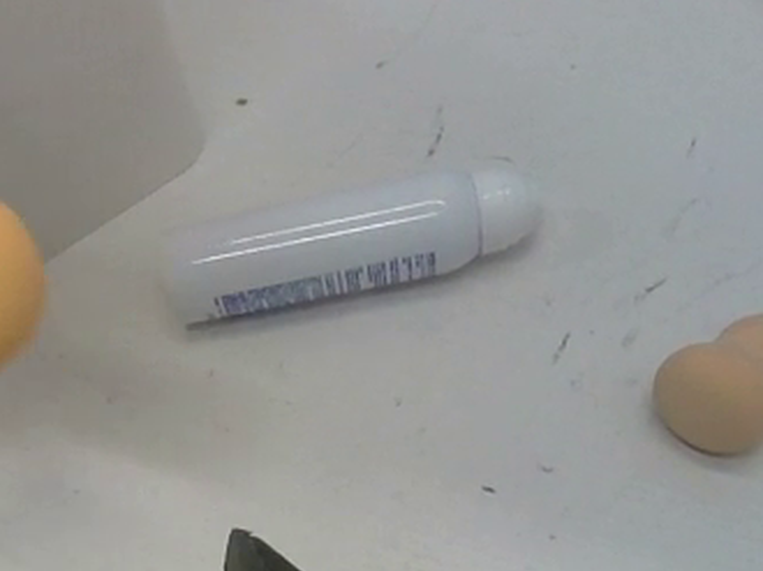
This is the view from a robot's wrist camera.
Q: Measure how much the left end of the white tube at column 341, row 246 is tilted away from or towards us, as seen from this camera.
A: 1 deg towards
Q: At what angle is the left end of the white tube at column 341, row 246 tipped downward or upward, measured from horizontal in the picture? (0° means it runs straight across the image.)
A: 12 deg down
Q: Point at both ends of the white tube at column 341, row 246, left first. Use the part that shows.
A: column 164, row 285 and column 537, row 203
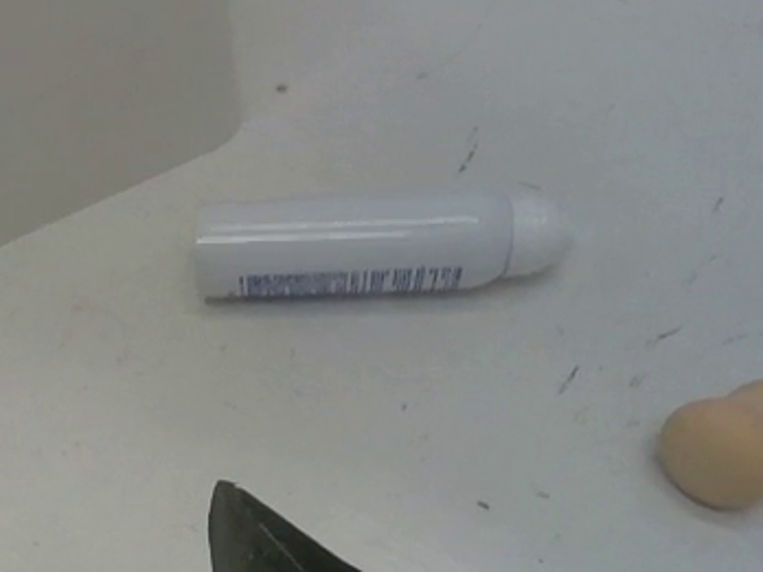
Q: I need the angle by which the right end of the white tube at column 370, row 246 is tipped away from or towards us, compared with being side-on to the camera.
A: 5 deg away
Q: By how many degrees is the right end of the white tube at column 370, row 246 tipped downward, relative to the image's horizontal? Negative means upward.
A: -2
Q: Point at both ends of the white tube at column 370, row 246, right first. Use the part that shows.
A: column 569, row 239 and column 195, row 253
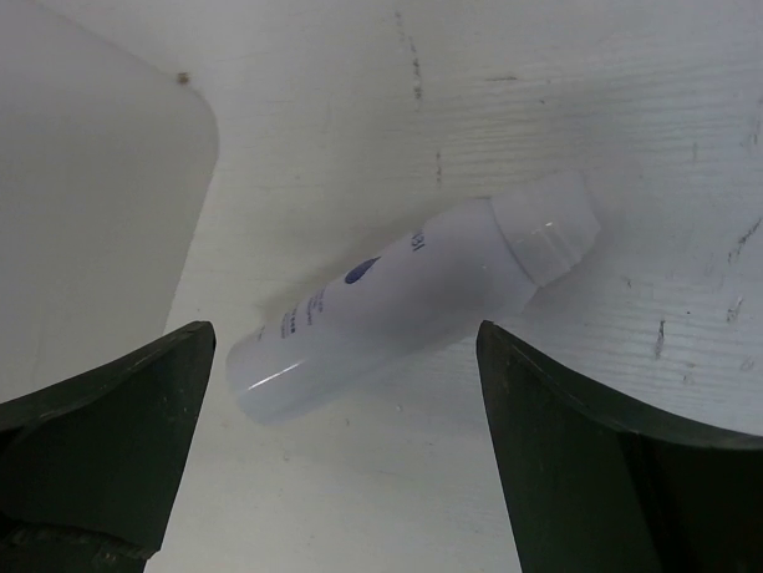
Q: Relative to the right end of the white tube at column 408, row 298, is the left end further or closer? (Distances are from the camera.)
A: further
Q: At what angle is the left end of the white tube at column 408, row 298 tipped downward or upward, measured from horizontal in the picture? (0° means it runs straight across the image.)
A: 29 deg down
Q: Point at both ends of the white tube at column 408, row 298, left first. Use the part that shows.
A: column 234, row 395 and column 590, row 197
